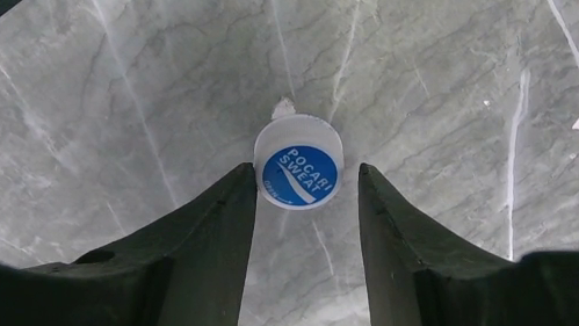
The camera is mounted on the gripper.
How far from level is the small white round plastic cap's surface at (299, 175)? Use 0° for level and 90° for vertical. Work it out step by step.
Normal (right, down, forward): x=0.04, y=0.43, z=-0.90
Up: x=0.00, y=0.57, z=-0.82
Result: 10°
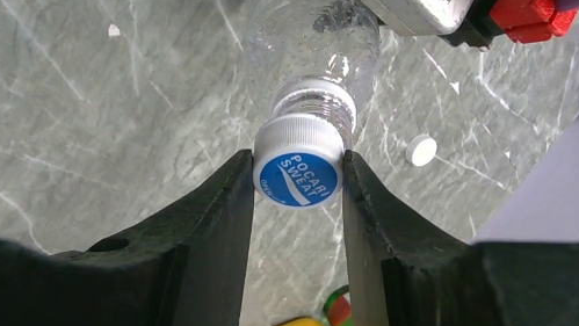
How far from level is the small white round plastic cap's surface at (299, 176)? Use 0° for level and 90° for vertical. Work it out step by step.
Normal (right, down, forward): x=-0.05, y=0.68, z=-0.73
Up: x=0.44, y=0.52, z=-0.73
Result: 30°
